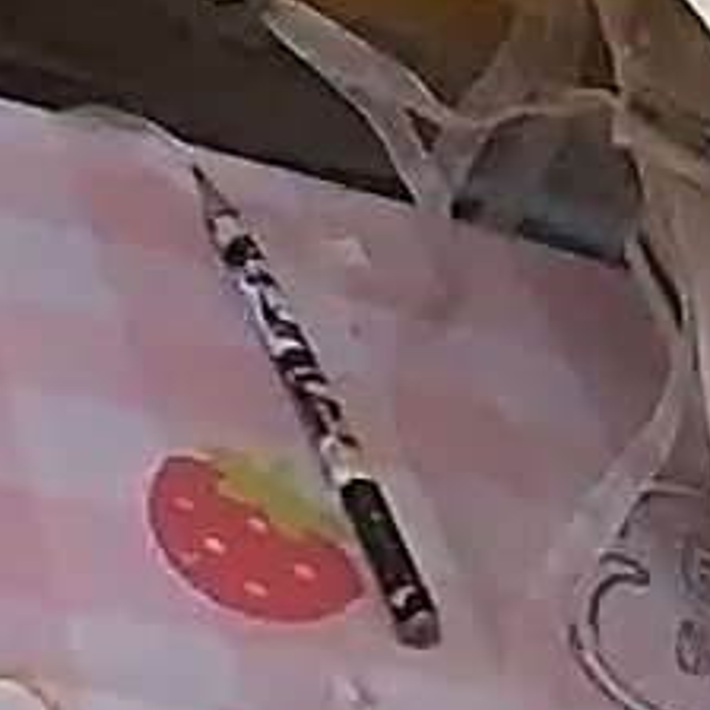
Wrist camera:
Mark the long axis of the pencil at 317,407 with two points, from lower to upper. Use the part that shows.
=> 427,650 and 196,170
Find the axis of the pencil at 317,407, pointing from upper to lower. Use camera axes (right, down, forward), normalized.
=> (0.32, 0.60, -0.73)
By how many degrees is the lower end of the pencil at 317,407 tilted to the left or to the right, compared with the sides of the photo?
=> 26° to the right
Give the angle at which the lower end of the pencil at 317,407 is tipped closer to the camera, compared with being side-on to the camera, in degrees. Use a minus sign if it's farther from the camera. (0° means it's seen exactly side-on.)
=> 47
